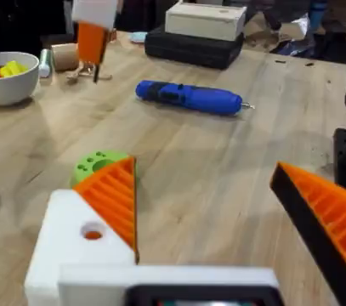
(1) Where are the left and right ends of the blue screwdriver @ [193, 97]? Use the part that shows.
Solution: [136, 87] and [253, 108]
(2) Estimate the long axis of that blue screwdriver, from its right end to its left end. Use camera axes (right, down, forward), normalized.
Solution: x=-0.94, y=-0.24, z=0.23
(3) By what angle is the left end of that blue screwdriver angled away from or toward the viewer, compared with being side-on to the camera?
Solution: Away from the viewer by 12°.
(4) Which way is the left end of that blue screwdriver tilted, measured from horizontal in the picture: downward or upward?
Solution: Upward.
